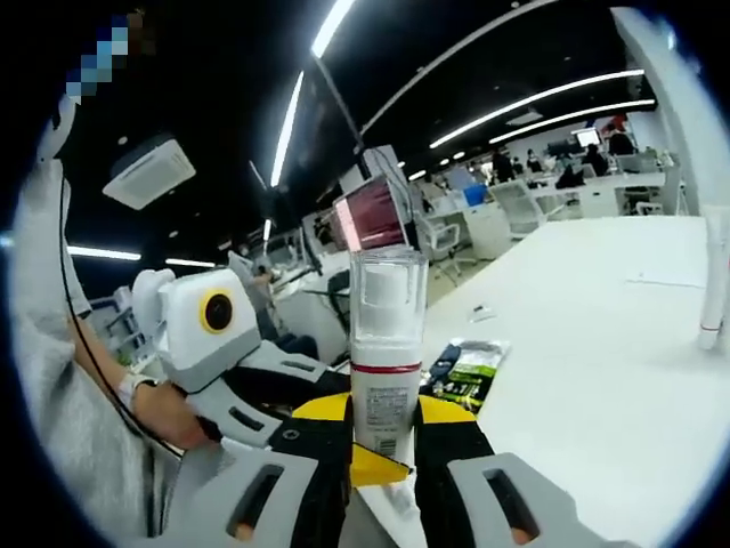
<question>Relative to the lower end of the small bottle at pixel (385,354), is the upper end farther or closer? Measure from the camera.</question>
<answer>Closer.</answer>
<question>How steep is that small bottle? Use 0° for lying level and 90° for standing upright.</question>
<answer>66°.</answer>
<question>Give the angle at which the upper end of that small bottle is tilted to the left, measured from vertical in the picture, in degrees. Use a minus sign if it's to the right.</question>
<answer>-2</answer>
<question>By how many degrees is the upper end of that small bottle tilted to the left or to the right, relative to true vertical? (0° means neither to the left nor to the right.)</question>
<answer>24° right.</answer>
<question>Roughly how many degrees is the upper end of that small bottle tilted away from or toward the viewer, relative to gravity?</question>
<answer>3° away.</answer>
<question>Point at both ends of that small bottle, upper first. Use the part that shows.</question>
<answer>(388,246) and (381,460)</answer>
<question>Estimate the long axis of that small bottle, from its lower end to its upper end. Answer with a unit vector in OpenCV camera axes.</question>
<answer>(0.02, -1.00, -0.08)</answer>
